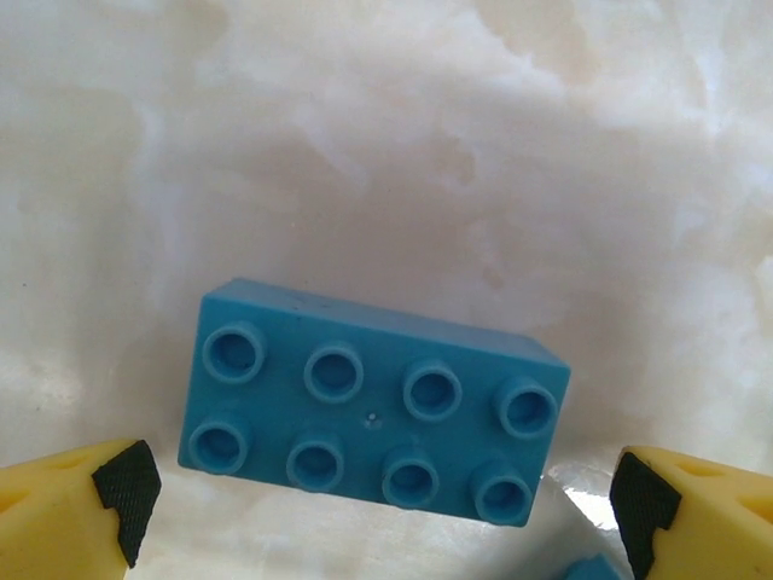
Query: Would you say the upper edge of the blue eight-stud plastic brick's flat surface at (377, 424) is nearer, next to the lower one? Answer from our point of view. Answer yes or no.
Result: Yes
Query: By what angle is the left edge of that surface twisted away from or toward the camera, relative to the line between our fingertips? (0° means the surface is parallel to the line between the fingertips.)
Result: Toward the camera by 3 deg
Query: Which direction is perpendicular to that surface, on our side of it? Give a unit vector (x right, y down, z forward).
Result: [0.05, 0.16, -0.99]
